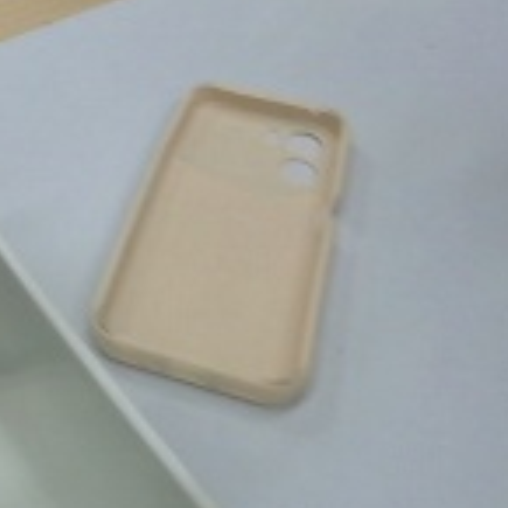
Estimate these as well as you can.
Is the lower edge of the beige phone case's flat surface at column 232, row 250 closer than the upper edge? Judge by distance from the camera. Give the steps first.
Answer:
Normal (right, down, forward): (0.18, -0.67, -0.72)
Result: Yes.
